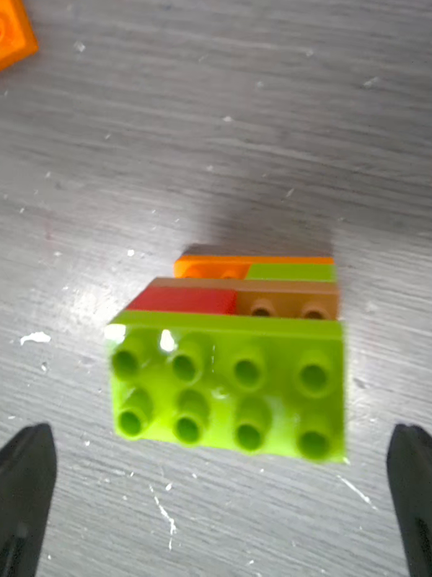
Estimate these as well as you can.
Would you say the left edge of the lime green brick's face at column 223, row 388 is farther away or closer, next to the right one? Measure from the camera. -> farther away
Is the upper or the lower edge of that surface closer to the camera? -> the upper edge
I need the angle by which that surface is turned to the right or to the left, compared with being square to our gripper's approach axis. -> 13 degrees to the left
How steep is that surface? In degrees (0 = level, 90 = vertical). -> 3 degrees
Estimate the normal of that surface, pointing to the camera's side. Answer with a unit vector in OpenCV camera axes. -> x=-0.25, y=0.27, z=-0.93
